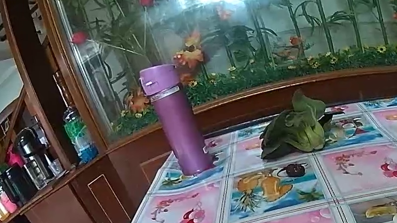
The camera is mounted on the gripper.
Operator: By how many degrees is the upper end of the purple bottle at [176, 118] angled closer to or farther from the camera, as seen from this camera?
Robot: 9° closer to the camera
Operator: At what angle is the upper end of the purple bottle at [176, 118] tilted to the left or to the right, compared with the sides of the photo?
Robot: 24° to the left
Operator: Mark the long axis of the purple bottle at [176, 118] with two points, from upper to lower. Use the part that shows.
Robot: [153, 65] and [201, 172]
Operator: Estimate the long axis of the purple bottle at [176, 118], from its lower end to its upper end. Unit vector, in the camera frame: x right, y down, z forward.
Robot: [-0.38, -0.91, -0.16]
